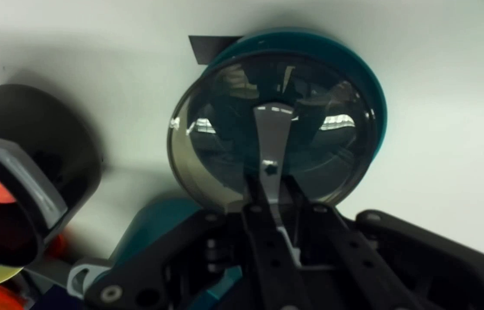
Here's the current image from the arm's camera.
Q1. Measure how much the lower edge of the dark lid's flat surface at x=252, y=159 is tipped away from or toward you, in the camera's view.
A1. 28° away.

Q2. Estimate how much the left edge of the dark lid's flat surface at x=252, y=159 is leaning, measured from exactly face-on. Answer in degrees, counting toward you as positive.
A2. -3

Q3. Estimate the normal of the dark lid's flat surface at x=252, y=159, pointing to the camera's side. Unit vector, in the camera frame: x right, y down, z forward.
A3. x=-0.08, y=0.46, z=-0.89

